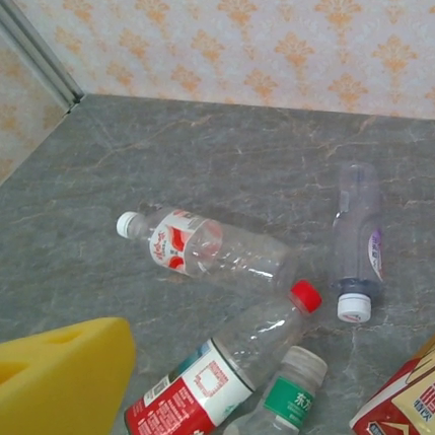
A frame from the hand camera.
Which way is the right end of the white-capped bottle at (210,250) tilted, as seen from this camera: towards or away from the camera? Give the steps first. Ends: right (294,279); left (118,218)
Axis, left to right (right, down, forward): x=0.81, y=0.27, z=-0.52
Result: Towards the camera.
